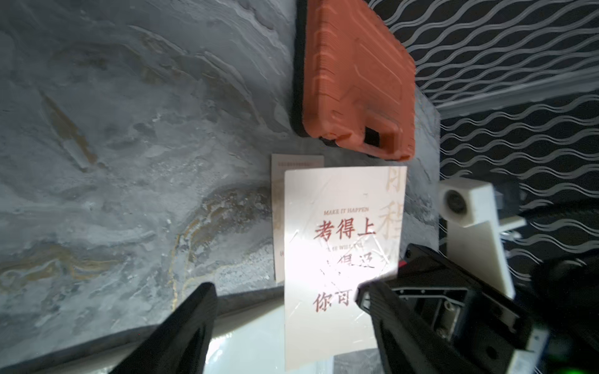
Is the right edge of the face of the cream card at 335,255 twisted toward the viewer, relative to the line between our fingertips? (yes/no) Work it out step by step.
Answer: Normal (right, down, forward): (0.25, 0.21, -0.94)
Line between the fingertips: (1.00, 0.00, 0.02)
Result: no
